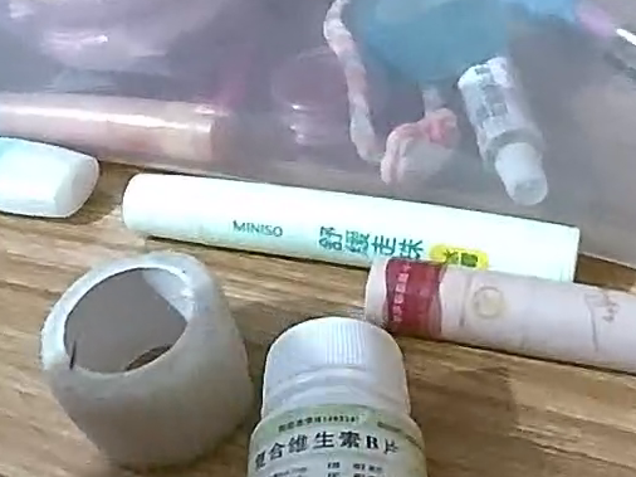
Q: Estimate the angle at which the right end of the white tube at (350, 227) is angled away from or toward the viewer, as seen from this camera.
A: Toward by 20°.
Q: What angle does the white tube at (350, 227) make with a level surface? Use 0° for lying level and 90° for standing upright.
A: 2°.
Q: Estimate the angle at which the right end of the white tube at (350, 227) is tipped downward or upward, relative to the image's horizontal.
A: Down by 6°.
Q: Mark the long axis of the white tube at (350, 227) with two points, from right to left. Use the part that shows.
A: (578, 254) and (120, 208)
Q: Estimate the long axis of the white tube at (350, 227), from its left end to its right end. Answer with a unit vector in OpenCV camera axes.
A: [0.93, 0.10, -0.36]
